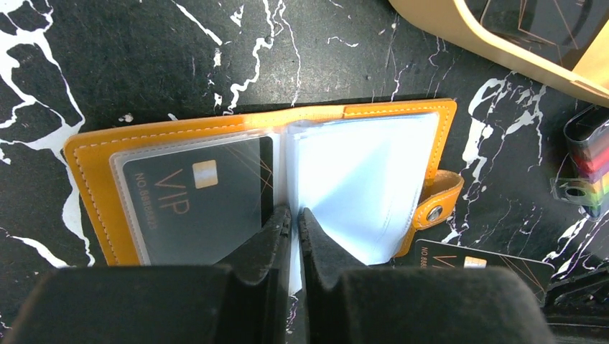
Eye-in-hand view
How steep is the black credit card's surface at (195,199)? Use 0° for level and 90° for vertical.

5°.

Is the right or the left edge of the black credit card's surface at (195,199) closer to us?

The left edge.

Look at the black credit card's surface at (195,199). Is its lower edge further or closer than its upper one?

Further.

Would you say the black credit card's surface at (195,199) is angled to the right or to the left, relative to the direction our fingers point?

To the right.

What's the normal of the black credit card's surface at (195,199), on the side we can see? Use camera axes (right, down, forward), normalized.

[0.41, 0.46, -0.79]

